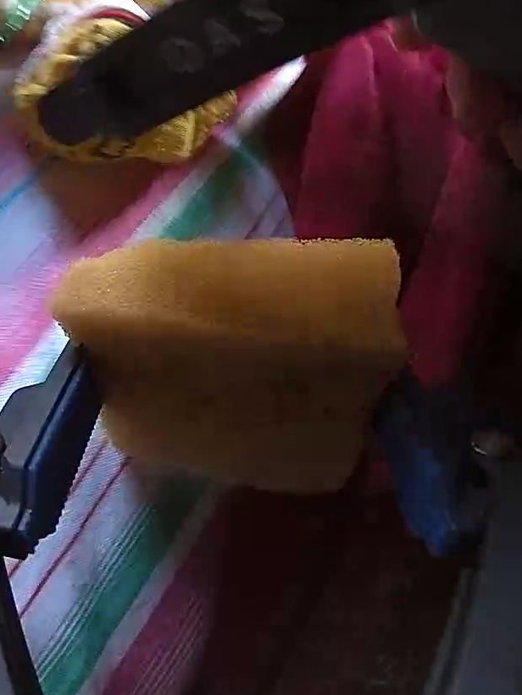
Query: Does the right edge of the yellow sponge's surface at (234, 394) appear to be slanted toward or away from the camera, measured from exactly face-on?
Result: Toward
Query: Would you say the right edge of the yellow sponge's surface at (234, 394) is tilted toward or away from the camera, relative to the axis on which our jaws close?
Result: Toward
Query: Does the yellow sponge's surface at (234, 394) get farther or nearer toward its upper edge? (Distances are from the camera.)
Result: Nearer
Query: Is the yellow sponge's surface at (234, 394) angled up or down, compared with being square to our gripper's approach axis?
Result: Down
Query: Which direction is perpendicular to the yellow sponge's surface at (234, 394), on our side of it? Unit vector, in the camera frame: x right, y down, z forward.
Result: x=-0.16, y=0.71, z=-0.68
